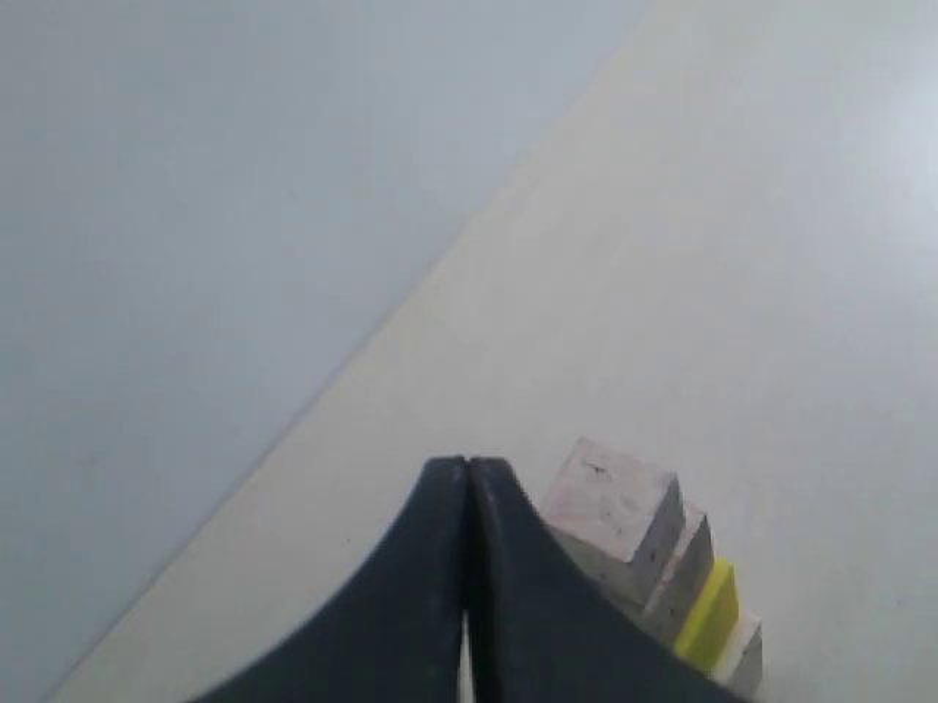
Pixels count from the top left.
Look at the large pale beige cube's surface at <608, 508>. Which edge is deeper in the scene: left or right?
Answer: left
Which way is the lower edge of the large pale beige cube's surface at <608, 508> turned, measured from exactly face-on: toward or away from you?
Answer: toward
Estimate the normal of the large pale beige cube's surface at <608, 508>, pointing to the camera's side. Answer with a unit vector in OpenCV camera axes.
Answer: (-0.31, -0.55, -0.77)
